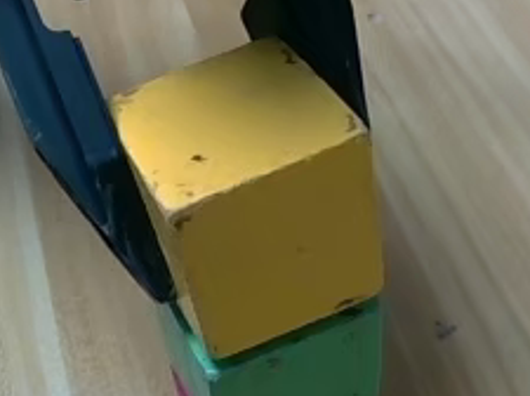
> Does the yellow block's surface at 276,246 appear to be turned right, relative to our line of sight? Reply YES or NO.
YES
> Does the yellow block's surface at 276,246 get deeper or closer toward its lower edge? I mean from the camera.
deeper
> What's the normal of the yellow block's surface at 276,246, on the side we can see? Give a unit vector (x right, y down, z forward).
[0.37, 0.42, -0.83]
